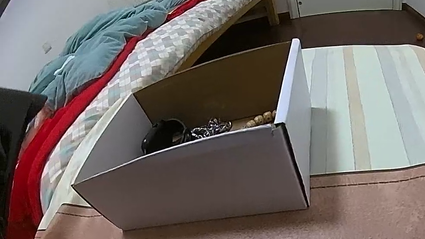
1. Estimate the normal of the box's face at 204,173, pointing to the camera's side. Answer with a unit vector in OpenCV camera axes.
x=-0.25, y=0.61, z=-0.76
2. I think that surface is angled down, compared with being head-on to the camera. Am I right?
yes
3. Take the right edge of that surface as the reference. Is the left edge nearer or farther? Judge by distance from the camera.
farther
